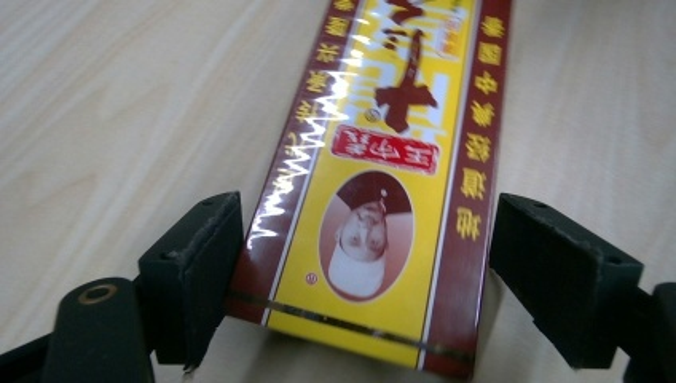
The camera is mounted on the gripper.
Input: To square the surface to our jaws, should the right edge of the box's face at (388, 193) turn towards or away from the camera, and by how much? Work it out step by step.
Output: Normal (right, down, forward): x=-0.05, y=-0.34, z=-0.94
Line between the fingertips: x=1.00, y=0.00, z=0.00
Result: Turn it 3° away from the camera.
